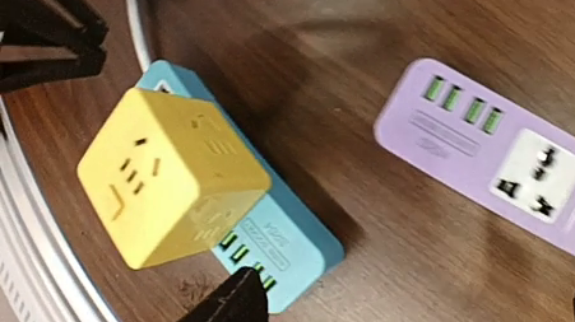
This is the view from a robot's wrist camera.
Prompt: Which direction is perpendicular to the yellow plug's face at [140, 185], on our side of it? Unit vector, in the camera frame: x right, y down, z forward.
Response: (-0.43, 0.01, -0.90)

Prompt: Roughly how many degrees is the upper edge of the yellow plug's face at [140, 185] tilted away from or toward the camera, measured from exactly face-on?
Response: 3 degrees toward

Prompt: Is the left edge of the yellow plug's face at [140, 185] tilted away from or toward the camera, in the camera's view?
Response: Away

